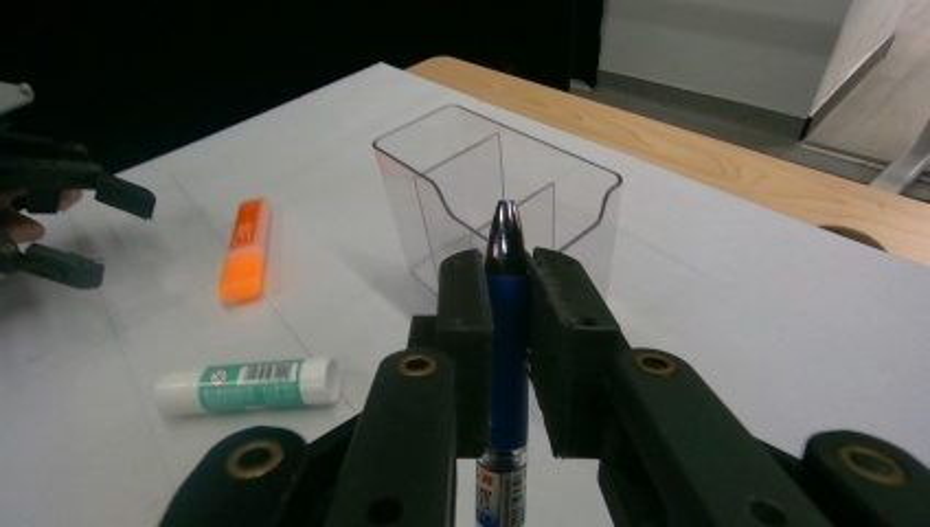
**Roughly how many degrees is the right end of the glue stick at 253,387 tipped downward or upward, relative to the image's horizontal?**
Upward by 5 deg.

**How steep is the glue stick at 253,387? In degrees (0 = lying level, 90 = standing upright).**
0 deg.

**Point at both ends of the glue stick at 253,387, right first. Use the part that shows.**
338,380 and 156,394

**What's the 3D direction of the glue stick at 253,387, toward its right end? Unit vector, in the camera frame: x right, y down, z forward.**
x=0.99, y=-0.10, z=-0.07

